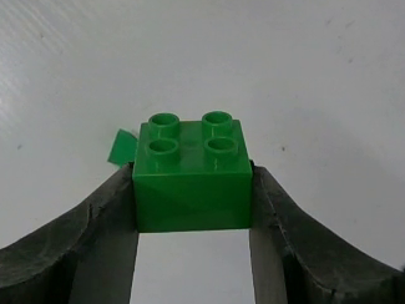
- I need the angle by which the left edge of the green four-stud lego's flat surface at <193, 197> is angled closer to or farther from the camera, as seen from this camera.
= closer to the camera by 3°
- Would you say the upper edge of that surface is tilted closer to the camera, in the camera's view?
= yes
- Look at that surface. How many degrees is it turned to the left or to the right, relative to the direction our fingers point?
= to the right by 5°
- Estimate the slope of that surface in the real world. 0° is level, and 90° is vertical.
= 22°
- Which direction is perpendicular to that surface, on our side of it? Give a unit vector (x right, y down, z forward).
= (0.05, 0.52, -0.86)
